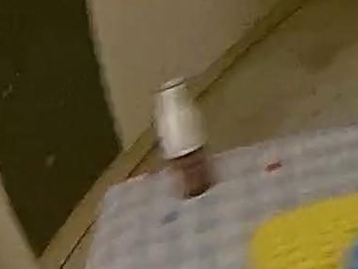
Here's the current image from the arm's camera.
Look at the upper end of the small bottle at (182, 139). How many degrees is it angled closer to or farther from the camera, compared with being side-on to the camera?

14 degrees closer

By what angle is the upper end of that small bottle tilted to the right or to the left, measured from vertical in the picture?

16 degrees left

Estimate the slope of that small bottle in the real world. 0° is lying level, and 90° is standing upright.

80 degrees

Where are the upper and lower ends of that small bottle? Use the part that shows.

(167, 83) and (200, 194)

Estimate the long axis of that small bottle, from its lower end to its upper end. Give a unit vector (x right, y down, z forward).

x=-0.33, y=-0.91, z=-0.24

